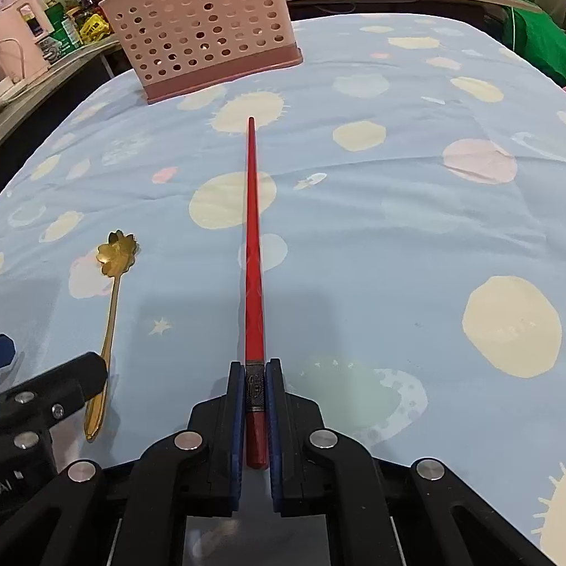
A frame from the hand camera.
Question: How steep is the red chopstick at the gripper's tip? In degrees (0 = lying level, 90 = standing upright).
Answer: 3 degrees

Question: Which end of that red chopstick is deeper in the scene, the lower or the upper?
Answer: The upper end

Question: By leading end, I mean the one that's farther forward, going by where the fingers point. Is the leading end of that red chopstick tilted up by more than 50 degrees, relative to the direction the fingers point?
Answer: No

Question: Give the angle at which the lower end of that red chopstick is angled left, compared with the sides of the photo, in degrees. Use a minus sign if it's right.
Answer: -1

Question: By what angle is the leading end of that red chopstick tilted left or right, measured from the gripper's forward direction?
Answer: 2 degrees left

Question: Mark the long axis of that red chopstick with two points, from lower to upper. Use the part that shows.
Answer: (257,469) and (250,117)

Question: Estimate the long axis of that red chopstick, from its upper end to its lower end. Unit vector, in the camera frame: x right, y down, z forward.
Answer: (0.07, 0.77, -0.63)

